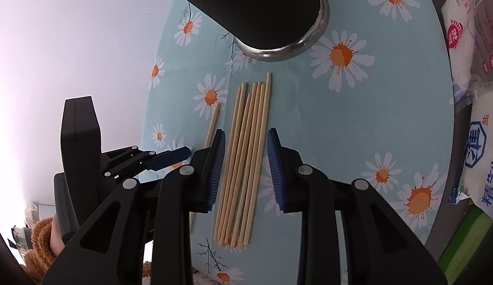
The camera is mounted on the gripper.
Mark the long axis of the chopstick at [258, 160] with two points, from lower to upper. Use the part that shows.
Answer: [244, 245] and [269, 72]
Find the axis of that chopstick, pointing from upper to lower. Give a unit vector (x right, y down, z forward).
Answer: [-0.13, 0.99, 0.11]
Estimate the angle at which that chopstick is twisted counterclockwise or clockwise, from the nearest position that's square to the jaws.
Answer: 8° CW
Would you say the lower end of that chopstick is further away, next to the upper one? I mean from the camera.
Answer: Yes
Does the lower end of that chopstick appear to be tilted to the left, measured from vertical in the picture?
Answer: Yes
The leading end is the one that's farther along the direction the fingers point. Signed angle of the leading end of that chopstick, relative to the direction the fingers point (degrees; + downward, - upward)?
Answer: -65
